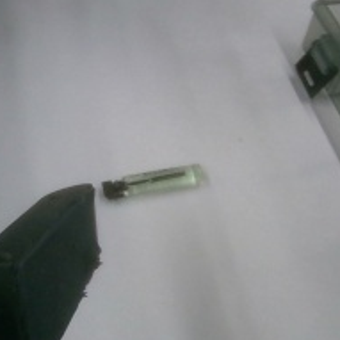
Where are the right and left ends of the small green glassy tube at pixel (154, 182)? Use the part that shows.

(203, 173) and (103, 190)

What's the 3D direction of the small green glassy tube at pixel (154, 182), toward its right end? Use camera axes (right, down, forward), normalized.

(0.97, -0.16, 0.17)

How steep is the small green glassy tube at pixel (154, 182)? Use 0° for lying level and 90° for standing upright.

3°

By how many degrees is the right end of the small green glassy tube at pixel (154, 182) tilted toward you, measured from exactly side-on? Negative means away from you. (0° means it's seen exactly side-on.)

-8

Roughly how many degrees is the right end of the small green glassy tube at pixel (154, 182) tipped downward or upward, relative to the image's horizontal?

9° up

